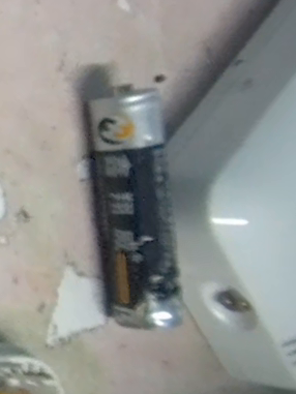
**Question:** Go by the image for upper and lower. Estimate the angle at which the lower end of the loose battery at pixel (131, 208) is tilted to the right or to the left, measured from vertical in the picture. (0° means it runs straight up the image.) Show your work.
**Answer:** Ends: lower (143, 329); upper (118, 89)
Result: 6° to the right.

